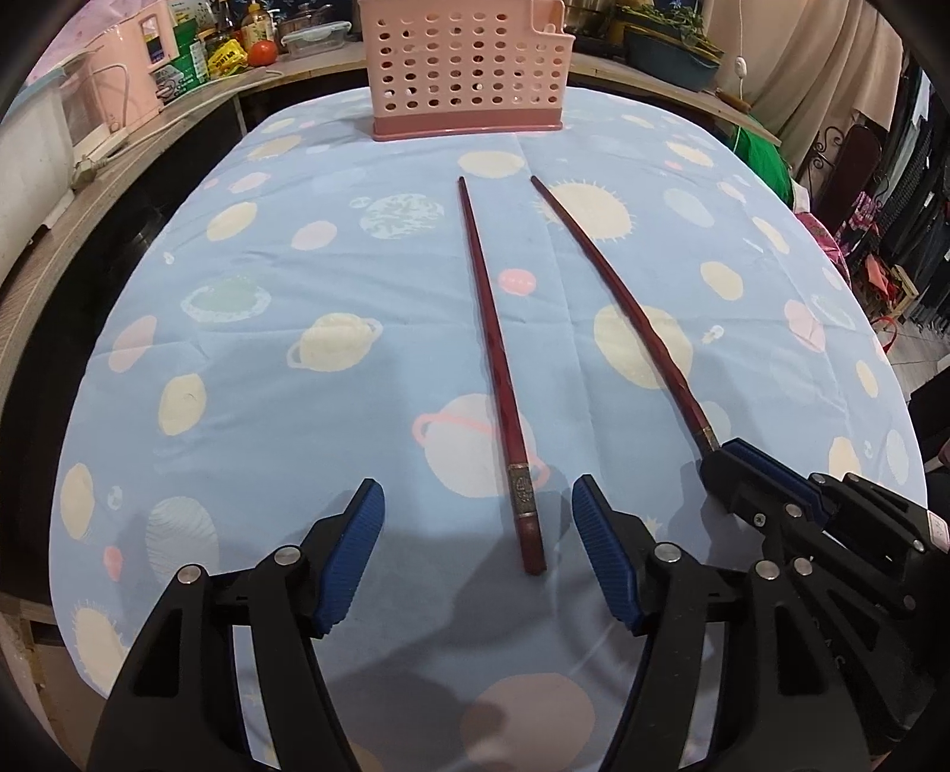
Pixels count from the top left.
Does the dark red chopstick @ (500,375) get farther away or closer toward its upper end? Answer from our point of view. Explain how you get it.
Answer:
Ends: upper (460,177); lower (535,575)
Axis, lower to upper (right, down, forward): [-0.12, -0.87, 0.48]
Result: Farther away
